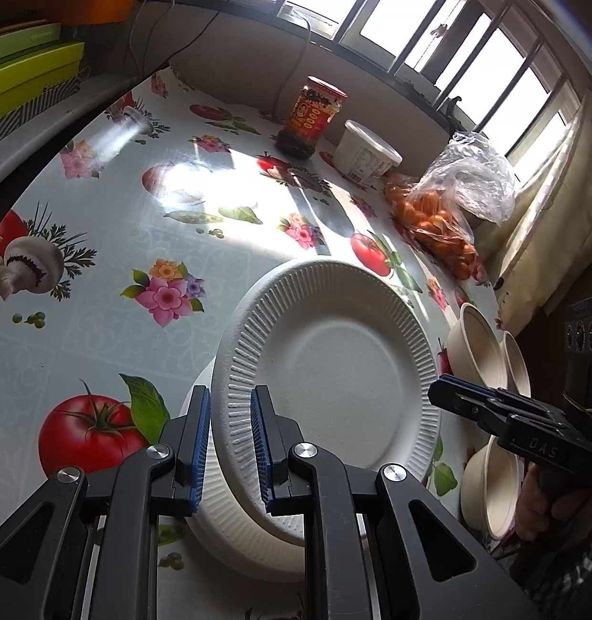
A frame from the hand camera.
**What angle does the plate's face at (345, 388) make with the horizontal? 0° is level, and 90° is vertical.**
8 degrees.

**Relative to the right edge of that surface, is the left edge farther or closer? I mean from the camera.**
Closer.

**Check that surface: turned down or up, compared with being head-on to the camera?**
Up.

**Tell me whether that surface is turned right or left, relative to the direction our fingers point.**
Right.

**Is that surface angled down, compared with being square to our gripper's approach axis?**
No.

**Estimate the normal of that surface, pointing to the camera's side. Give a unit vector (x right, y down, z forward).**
x=0.53, y=-0.38, z=-0.76

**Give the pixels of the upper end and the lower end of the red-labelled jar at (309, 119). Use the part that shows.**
(329, 84) and (289, 155)

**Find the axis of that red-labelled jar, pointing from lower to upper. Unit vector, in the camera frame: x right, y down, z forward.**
x=0.50, y=-0.53, z=-0.69

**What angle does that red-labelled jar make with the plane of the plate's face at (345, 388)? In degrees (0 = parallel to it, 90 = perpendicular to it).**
80 degrees.

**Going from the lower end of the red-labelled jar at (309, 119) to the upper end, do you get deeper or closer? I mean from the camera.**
Closer.

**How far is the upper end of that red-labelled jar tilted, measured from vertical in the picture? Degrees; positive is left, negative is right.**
-29

